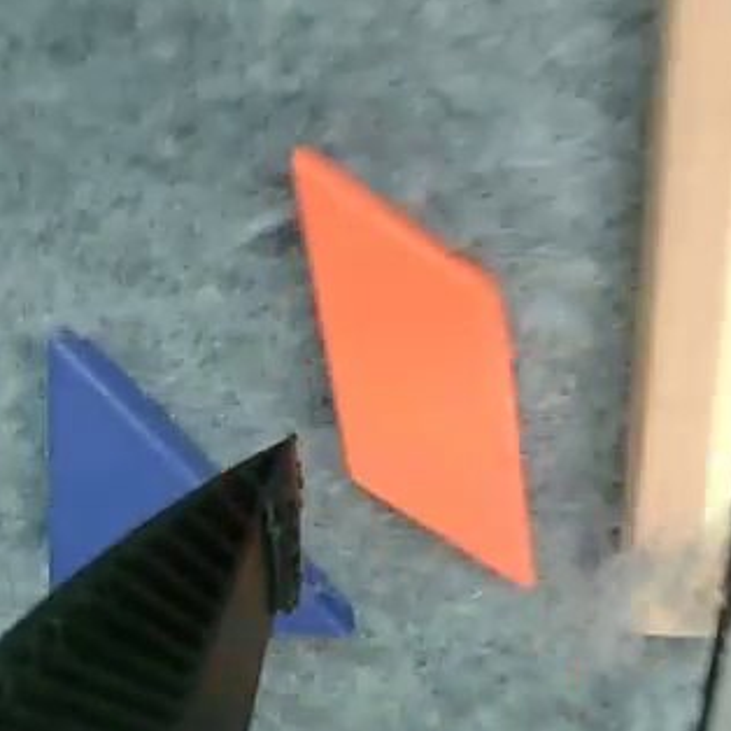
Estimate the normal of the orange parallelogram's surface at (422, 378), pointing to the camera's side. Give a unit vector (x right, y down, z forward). x=-0.01, y=0.38, z=-0.93
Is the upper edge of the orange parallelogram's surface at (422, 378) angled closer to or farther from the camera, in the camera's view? Closer
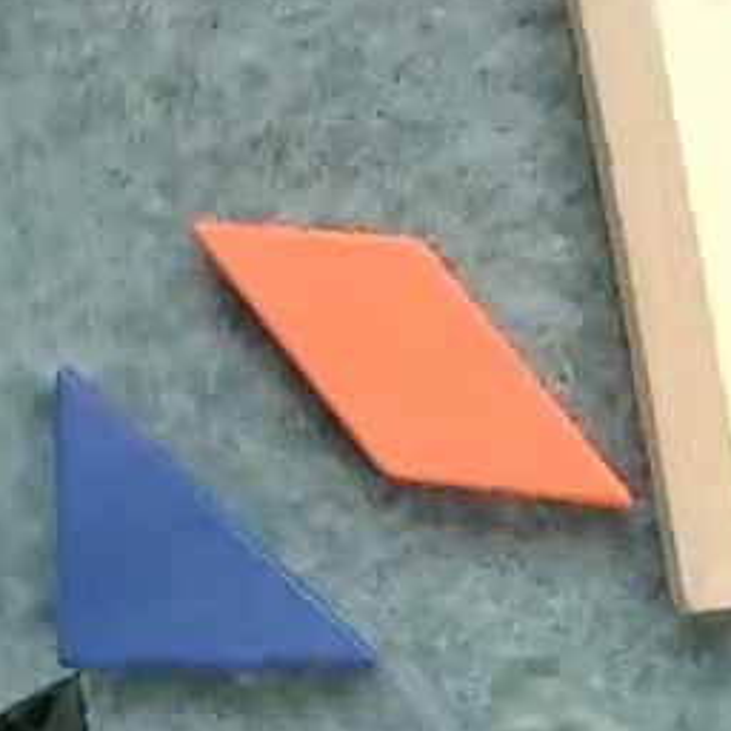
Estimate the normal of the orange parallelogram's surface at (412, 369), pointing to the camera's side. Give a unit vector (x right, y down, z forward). x=0.01, y=-0.19, z=-0.98
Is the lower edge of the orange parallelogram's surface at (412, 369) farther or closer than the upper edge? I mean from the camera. Closer
